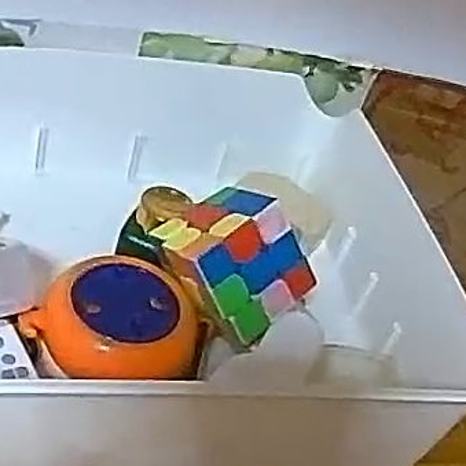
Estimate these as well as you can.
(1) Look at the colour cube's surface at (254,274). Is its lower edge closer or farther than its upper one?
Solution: Farther.
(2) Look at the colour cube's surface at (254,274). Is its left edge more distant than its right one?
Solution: No.
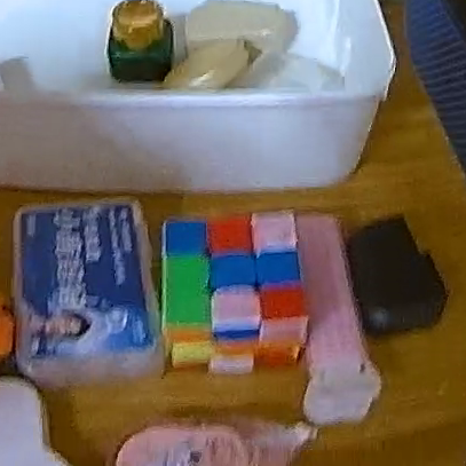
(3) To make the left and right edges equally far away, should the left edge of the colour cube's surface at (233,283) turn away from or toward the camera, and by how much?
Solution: 0 degrees.
